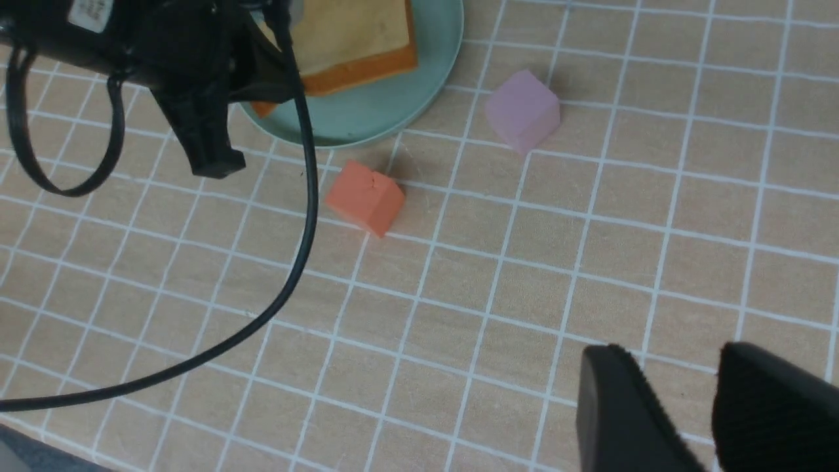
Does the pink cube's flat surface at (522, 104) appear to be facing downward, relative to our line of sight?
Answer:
No.
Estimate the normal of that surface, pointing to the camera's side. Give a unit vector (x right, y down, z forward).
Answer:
(-0.24, -0.31, -0.92)
